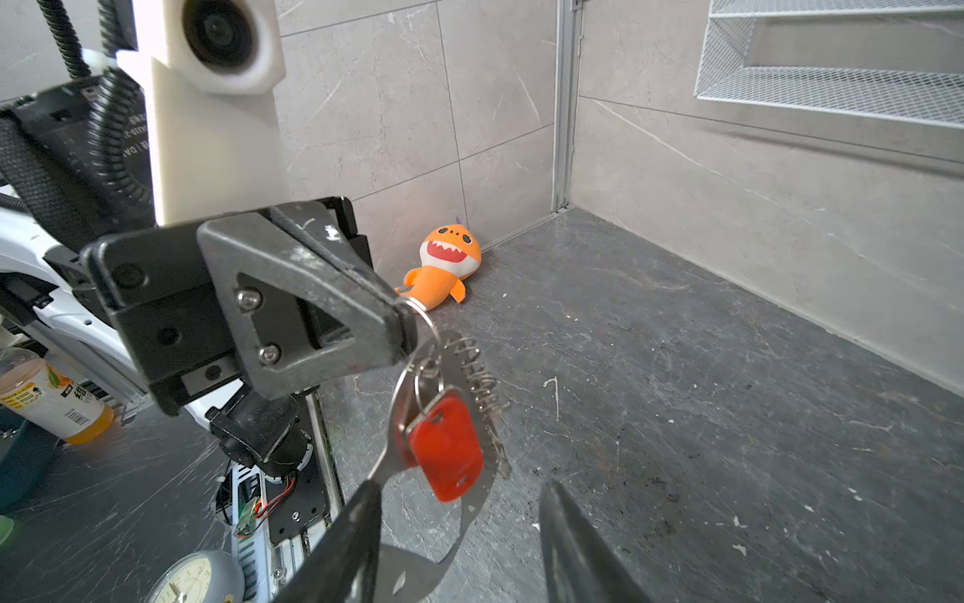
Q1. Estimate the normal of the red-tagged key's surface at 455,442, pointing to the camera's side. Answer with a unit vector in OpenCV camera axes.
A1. x=0.24, y=0.16, z=-0.96

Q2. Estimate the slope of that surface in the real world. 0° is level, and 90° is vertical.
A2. 61 deg.

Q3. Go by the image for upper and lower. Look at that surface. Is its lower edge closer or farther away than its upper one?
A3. Farther away.

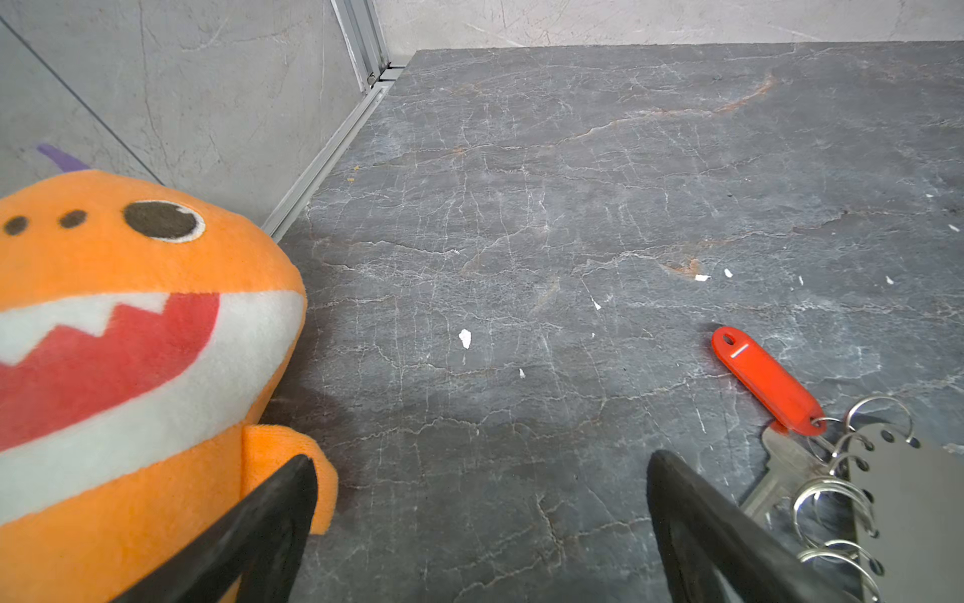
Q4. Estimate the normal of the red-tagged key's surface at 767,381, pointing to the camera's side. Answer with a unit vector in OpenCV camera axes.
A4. x=-0.03, y=-0.53, z=-0.85

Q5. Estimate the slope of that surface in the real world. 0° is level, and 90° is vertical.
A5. 5 deg.

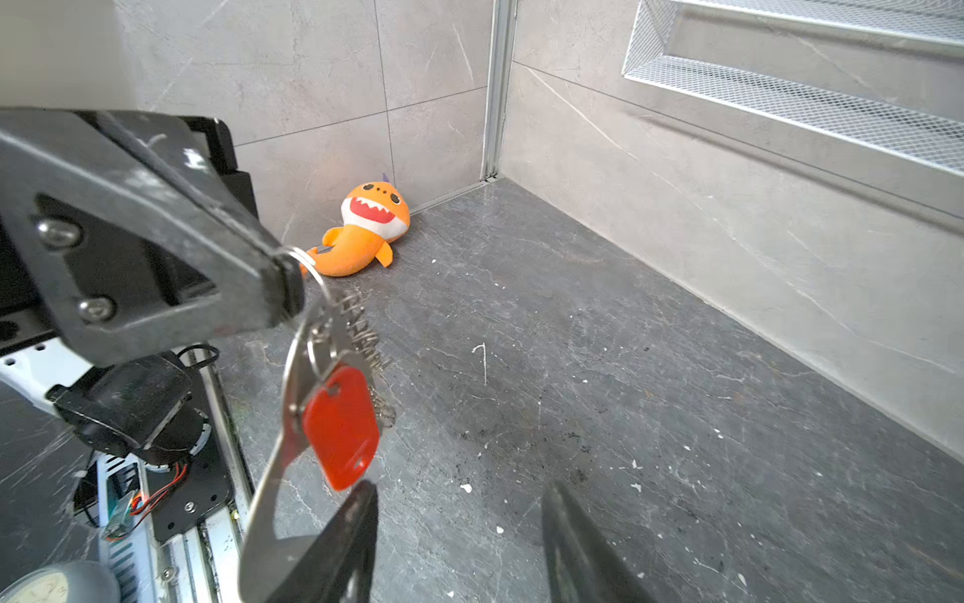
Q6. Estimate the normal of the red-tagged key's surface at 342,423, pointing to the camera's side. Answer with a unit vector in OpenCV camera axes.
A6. x=0.66, y=0.23, z=-0.72

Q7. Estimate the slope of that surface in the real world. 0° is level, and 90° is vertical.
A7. 66 deg.

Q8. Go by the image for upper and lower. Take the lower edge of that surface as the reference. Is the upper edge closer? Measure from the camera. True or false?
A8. True.

